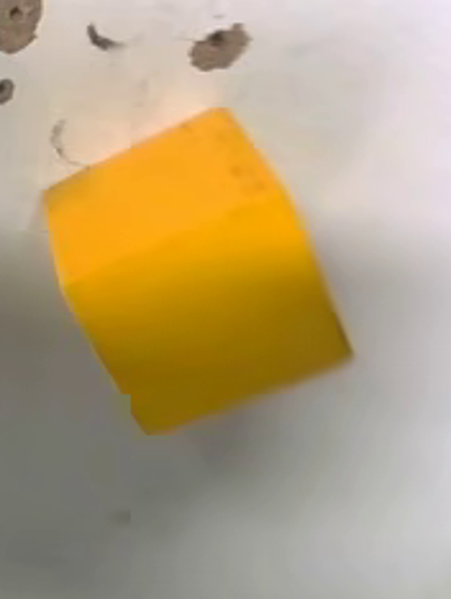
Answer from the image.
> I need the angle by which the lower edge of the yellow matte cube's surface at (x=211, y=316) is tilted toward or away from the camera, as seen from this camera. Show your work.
Normal (right, down, forward): [0.24, 0.44, -0.87]
Result: 28° away.
